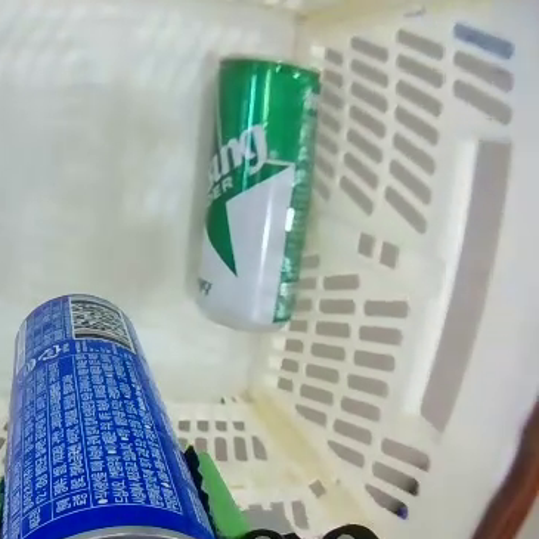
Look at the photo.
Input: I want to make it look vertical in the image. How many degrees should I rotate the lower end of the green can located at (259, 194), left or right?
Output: Turn it 5 deg right
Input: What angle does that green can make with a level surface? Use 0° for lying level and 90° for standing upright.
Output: 3 deg
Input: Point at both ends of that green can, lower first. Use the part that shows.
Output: (244, 330) and (267, 58)
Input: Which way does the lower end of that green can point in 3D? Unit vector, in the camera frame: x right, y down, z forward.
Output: (-0.14, 0.98, 0.15)
